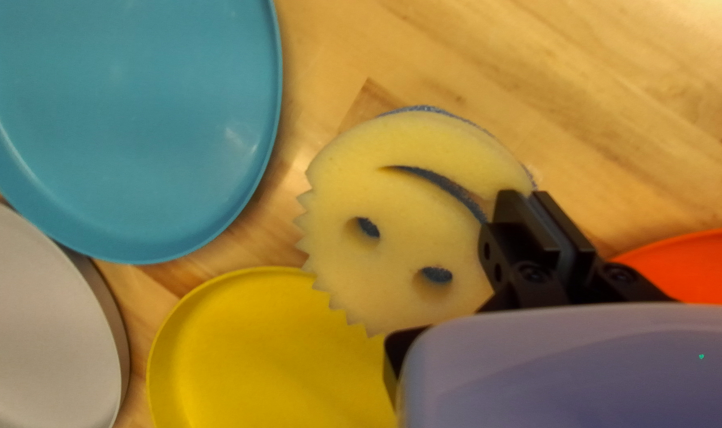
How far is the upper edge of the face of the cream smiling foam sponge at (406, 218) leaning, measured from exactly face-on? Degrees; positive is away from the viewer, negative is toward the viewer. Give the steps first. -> Normal (right, down, forward): x=-0.29, y=0.41, z=-0.86
Result: -25
